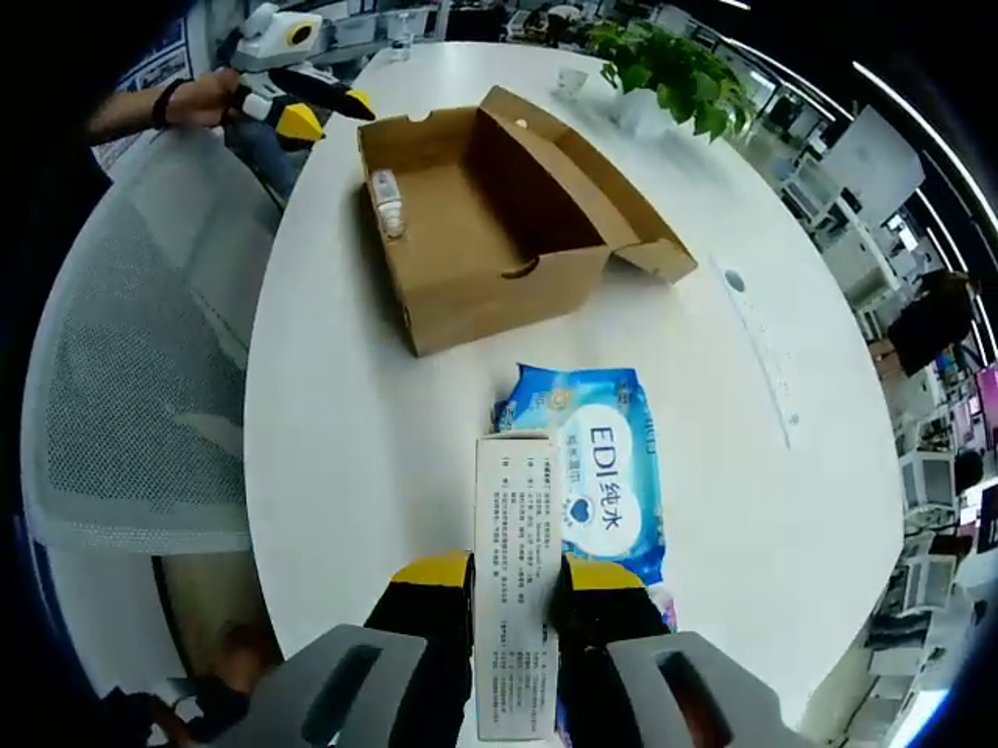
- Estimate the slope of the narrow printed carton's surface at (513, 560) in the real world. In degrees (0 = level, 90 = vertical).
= 7°
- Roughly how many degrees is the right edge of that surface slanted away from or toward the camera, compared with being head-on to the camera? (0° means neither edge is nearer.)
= Away from the camera by 3°
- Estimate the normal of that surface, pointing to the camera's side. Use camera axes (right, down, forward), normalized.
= x=0.01, y=-0.43, z=-0.90
